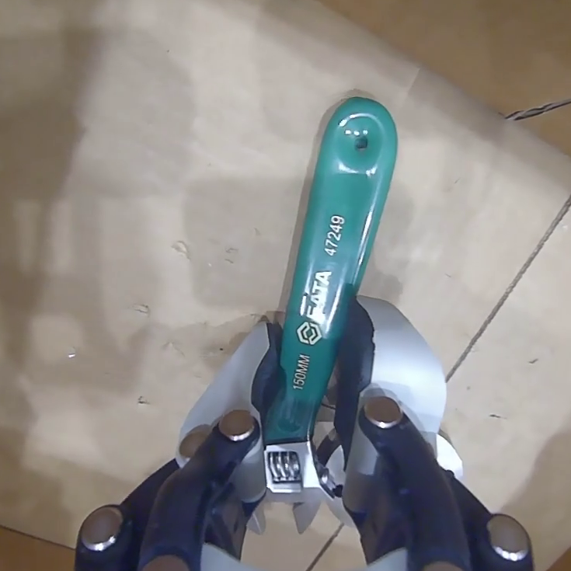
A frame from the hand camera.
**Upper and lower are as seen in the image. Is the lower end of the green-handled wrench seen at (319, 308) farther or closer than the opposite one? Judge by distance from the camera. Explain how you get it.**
Ends: lower (271, 508); upper (368, 99)
Axis, upper to lower (right, down, forward): (-0.21, 0.96, 0.19)
Result: farther

